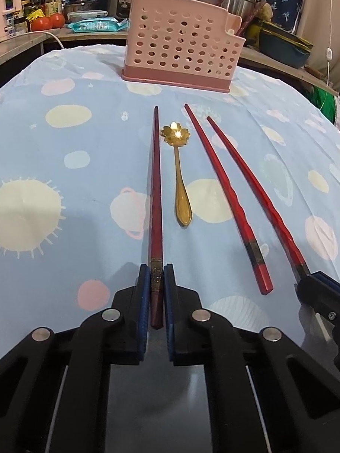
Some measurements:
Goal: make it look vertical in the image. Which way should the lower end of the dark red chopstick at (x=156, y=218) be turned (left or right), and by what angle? 0°
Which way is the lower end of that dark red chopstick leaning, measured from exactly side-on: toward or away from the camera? Toward
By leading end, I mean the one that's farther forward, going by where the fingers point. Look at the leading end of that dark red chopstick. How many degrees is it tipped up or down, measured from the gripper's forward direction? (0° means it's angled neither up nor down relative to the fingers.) 34° up
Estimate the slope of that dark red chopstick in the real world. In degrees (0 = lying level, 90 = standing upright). 4°
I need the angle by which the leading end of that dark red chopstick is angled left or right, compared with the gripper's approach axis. 0°
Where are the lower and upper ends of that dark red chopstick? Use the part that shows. (x=156, y=329) and (x=155, y=106)
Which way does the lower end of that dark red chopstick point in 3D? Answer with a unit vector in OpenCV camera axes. (0.04, 0.80, -0.59)
